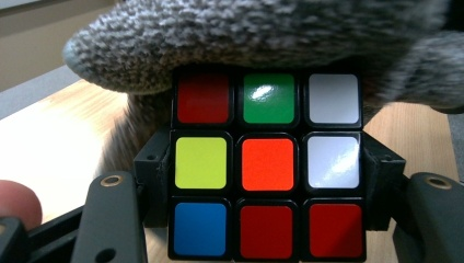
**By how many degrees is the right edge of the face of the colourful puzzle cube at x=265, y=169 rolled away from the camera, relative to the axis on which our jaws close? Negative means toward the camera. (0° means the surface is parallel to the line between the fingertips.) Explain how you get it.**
Normal (right, down, forward): [-0.06, -0.07, -1.00]
Line between the fingertips: [1.00, 0.00, 0.00]
Result: -4

